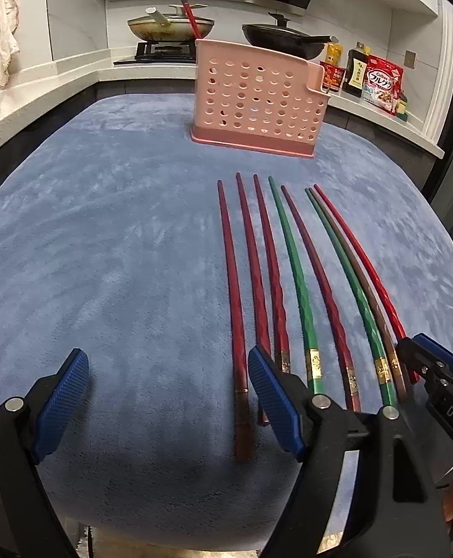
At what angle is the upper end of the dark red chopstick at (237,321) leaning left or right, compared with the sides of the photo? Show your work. Ends: upper (218,180); lower (241,461)
Result: 5 degrees left
